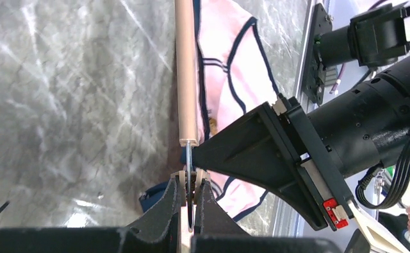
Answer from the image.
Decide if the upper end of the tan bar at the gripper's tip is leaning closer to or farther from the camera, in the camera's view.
Farther from the camera.
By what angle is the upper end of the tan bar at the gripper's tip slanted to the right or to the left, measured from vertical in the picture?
2 degrees to the left.
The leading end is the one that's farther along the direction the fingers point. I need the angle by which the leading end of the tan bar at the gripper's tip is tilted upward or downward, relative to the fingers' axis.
41 degrees upward.
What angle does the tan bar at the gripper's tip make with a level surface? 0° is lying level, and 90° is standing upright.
1 degree.
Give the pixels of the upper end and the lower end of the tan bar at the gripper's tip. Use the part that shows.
184,0 and 188,146
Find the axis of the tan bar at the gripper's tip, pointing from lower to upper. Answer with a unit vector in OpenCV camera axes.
(-0.03, -0.99, 0.10)
